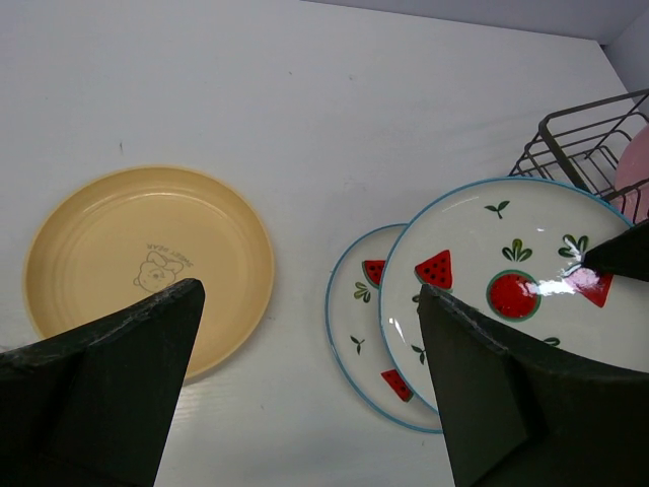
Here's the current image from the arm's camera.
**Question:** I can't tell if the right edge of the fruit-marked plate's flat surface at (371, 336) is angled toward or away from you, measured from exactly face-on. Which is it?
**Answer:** away

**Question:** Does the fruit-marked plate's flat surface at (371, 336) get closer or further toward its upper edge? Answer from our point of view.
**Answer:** further

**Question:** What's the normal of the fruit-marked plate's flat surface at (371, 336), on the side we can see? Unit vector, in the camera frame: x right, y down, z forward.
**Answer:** x=0.21, y=-0.41, z=-0.89

